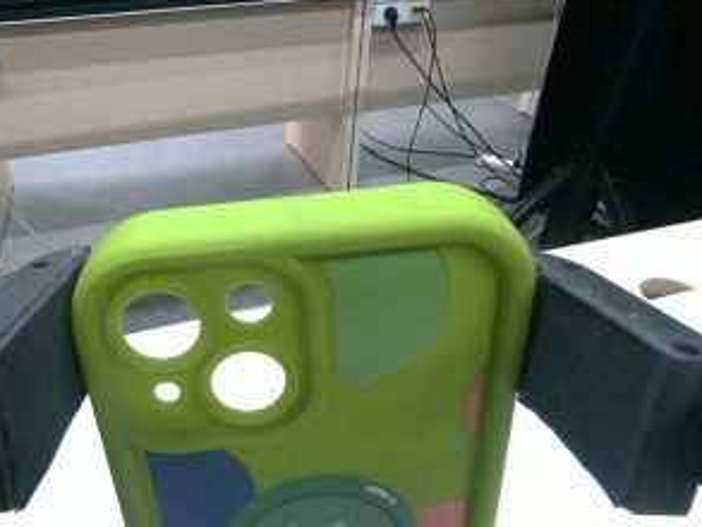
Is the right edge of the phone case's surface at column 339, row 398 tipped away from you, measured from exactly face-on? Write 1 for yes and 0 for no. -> 1
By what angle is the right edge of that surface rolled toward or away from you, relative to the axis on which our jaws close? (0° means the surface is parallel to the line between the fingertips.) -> 3° away
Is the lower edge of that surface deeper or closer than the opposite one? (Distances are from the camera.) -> Deeper
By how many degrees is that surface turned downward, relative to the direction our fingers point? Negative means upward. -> 4
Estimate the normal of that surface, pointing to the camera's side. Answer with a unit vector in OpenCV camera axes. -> (0.22, 0.41, -0.88)
